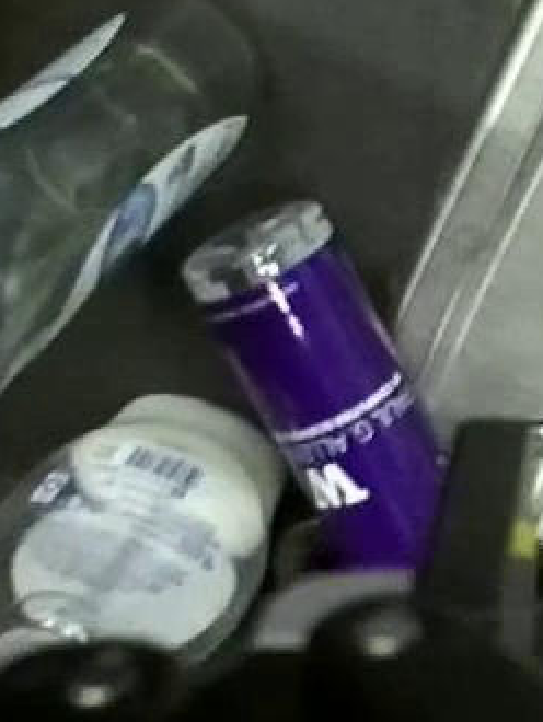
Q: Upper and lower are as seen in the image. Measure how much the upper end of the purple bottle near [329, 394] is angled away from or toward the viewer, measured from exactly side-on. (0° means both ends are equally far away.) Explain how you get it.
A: Ends: upper [239, 222]; lower [418, 563]
Axis, lower to upper (right, down, forward): [-0.45, -0.87, -0.21]
Result: 14° toward the viewer
